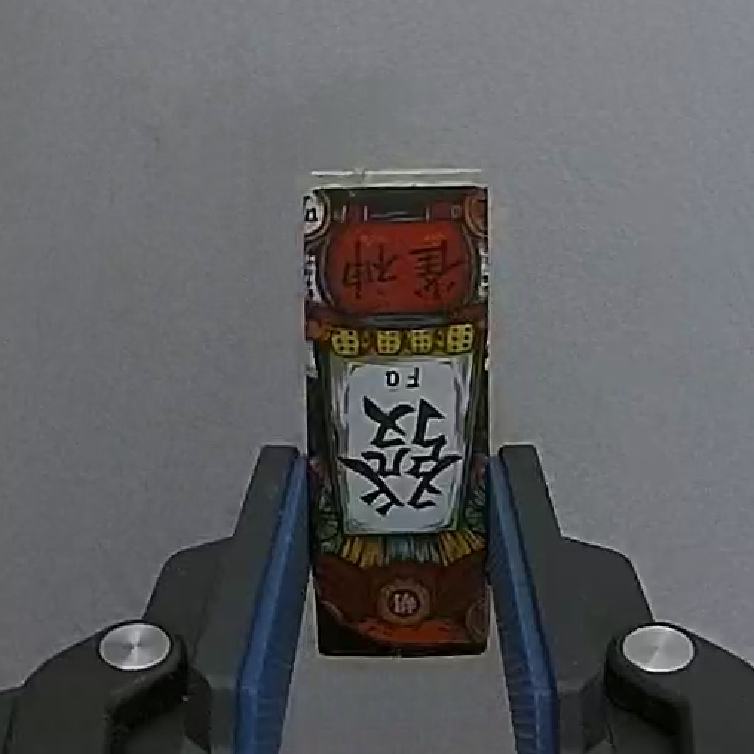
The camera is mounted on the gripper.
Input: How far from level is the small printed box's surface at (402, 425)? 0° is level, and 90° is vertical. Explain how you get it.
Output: Normal (right, down, forward): x=0.04, y=0.21, z=-0.98
Up: x=-0.11, y=0.22, z=-0.97
Result: 9°
